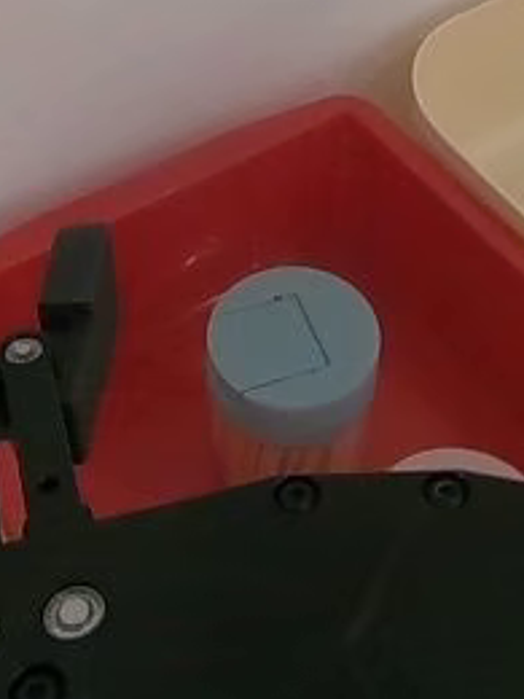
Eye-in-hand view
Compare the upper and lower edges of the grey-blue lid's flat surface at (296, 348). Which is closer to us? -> lower
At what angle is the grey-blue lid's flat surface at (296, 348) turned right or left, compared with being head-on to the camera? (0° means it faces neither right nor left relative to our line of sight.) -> 2 degrees right
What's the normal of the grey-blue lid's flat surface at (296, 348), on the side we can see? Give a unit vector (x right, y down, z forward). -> x=0.00, y=-0.58, z=-0.82
